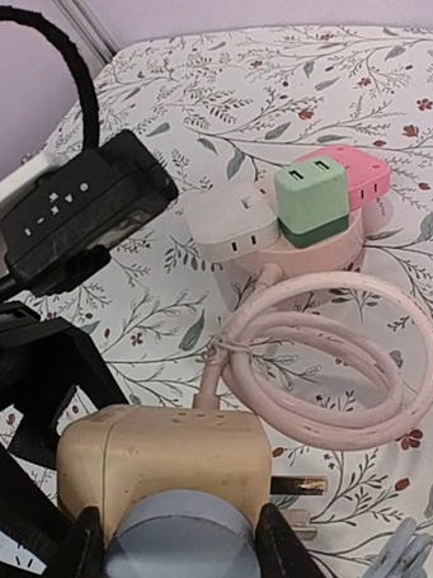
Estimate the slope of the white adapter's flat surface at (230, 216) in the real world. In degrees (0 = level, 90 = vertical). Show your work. Normal (right, down, forward): (-0.18, -0.55, -0.81)
Up: (-0.37, -0.46, -0.81)
Result: 12°
